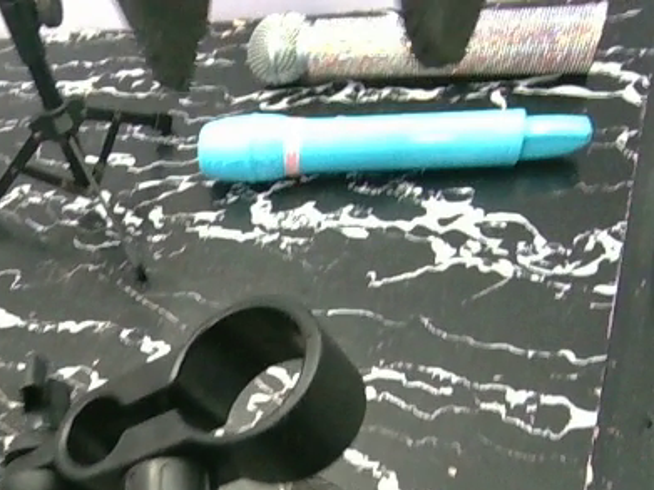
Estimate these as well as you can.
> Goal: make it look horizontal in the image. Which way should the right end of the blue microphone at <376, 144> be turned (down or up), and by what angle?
turn it down by 2°
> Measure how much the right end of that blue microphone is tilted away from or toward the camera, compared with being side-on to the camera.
0°
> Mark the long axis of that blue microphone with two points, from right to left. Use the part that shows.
<592, 136> and <198, 150>
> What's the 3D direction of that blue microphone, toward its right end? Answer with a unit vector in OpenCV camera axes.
x=1.00, y=0.05, z=-0.05
